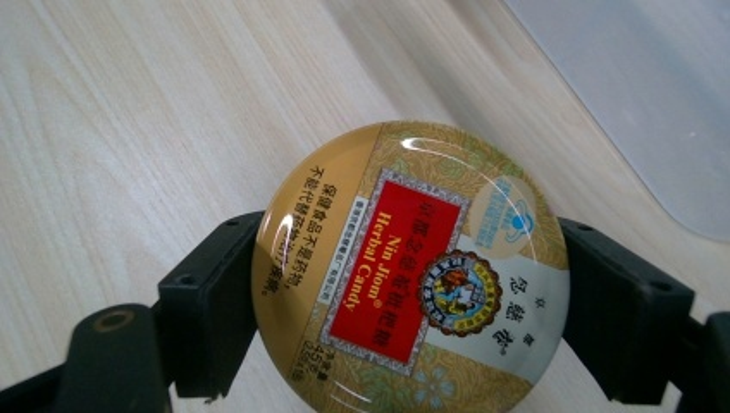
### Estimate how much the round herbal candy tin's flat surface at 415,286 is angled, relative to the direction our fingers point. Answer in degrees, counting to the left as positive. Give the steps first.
Normal (right, down, forward): [-0.01, -0.13, -0.99]
Fingers: [-0.01, -0.31, 0.95]
Result: 1

